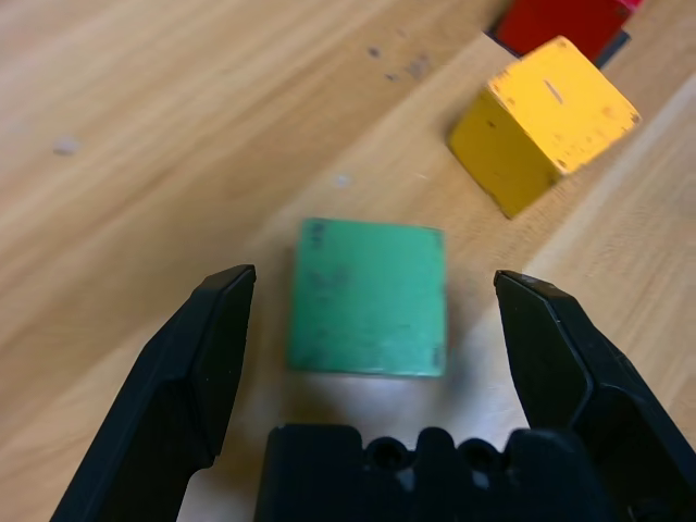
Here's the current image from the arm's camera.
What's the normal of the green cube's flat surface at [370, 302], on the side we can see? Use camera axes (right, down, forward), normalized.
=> (0.07, -0.30, -0.95)
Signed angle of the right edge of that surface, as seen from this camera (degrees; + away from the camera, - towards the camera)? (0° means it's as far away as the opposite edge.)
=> 7
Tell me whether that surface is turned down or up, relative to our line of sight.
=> up
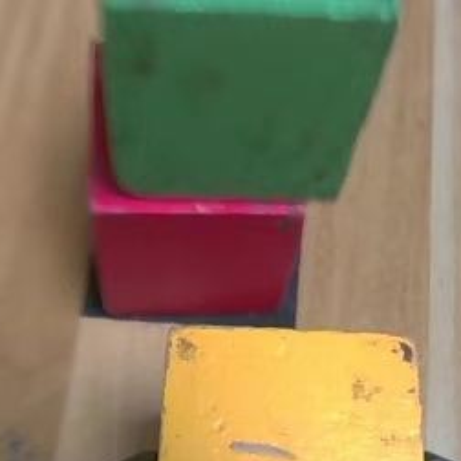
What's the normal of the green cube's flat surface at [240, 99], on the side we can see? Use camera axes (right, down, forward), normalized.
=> (0.03, 0.81, -0.58)
